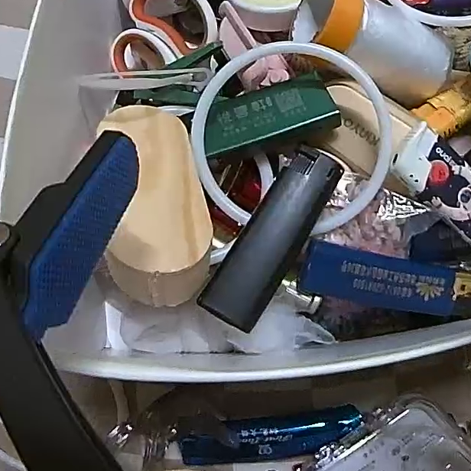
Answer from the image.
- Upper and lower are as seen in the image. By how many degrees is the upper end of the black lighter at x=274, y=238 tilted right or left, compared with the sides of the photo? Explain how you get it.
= Ends: upper x=324, y=151; lower x=223, y=322
Result: 30° right
